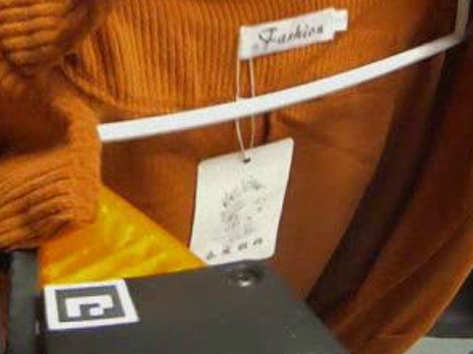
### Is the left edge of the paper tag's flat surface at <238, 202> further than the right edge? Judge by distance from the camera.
No

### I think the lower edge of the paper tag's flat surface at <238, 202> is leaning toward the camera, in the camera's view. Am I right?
No

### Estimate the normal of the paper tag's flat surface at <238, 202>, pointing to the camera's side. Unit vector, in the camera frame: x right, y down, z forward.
[0.52, 0.41, -0.75]

